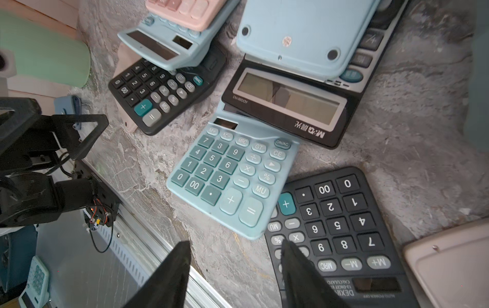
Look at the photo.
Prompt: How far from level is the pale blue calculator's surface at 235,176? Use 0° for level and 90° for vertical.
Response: 41 deg

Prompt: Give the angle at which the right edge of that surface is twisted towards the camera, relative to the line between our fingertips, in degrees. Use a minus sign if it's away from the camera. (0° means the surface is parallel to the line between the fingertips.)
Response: 9

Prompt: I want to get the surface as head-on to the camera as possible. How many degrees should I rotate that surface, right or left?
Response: turn it 11 deg right

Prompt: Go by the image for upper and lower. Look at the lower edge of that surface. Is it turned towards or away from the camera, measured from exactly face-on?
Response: towards

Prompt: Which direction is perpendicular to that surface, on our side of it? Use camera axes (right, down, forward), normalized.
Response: x=-0.13, y=-0.58, z=-0.81

